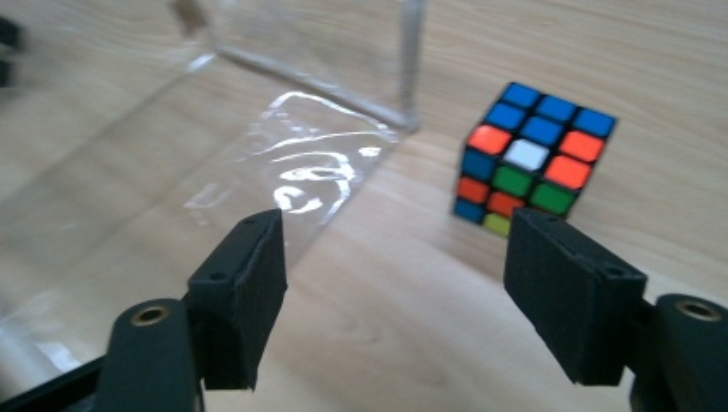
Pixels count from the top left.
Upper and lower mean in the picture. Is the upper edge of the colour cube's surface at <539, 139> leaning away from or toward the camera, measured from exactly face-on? Away from the camera.
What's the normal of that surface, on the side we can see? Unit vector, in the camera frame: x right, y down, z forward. x=-0.08, y=-0.50, z=-0.86
